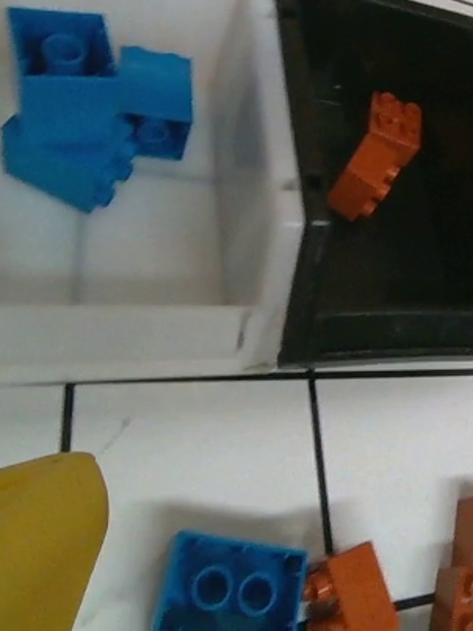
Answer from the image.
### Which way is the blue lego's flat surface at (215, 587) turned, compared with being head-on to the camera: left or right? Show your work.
Normal (right, down, forward): [0.20, -0.40, -0.89]
Result: right

